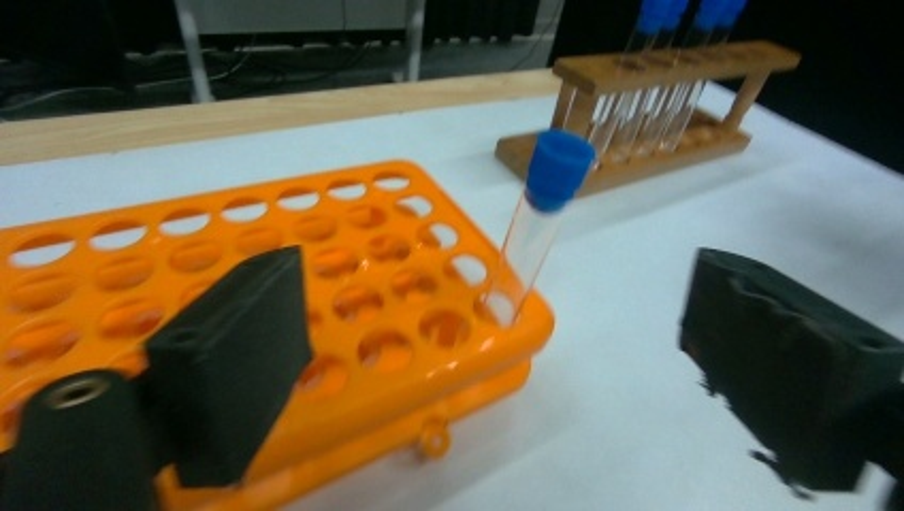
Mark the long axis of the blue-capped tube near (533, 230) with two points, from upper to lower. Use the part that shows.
(572, 135) and (496, 322)
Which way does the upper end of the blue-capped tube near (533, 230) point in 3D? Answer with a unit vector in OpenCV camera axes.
[0.16, -0.67, -0.72]
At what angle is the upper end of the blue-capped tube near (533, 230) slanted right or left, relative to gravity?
3° right.
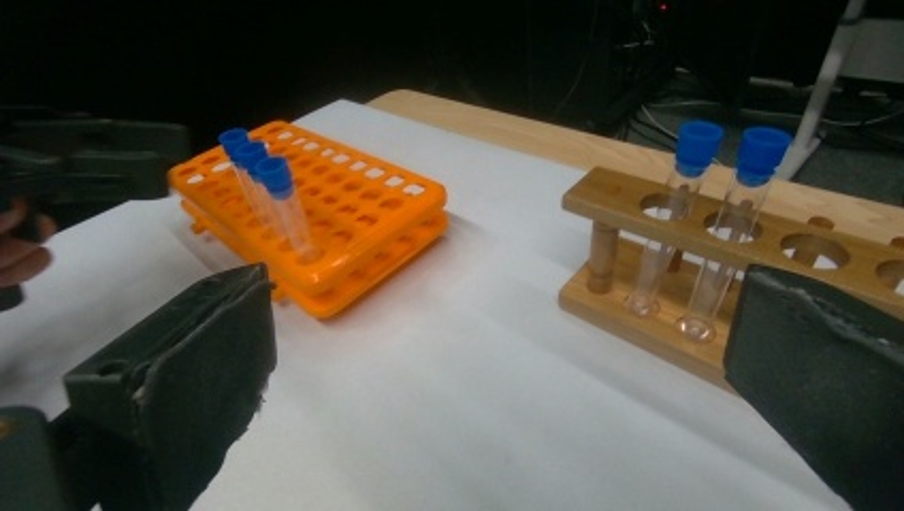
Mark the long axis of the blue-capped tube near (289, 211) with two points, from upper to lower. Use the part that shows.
(268, 157) and (308, 262)
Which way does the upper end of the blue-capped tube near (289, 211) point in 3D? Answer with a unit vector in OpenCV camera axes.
[-0.04, -0.69, -0.72]
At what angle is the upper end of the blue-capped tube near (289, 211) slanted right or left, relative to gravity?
2° right.
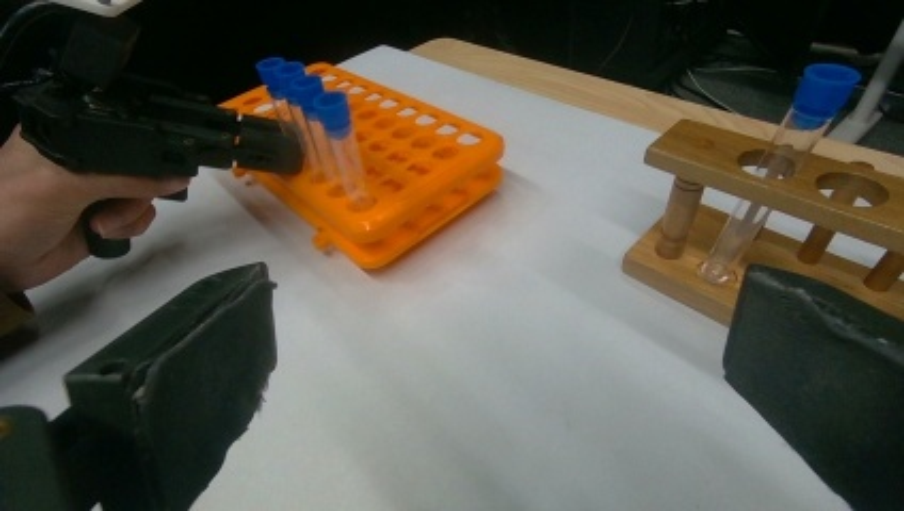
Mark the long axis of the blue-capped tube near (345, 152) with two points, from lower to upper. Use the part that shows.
(361, 209) and (328, 91)
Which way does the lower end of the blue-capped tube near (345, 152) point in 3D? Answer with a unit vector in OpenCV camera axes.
[0.04, 0.61, 0.79]
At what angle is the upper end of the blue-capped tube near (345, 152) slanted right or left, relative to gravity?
2° right.
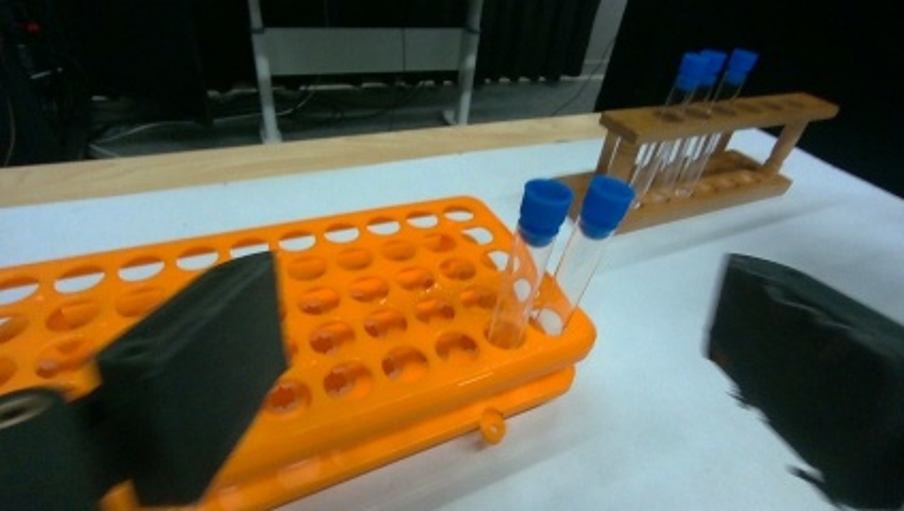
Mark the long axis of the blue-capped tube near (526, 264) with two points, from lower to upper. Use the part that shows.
(501, 347) and (552, 180)
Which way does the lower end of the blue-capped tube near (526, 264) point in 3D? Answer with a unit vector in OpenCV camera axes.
[-0.12, 0.75, 0.65]
